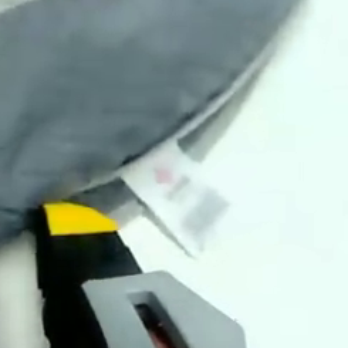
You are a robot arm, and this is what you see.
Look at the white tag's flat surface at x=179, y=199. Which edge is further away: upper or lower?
The upper edge

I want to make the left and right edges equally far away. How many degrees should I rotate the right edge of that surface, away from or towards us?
Turn it towards us by 8 deg

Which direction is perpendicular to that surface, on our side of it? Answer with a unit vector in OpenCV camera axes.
x=0.09, y=-0.51, z=-0.85

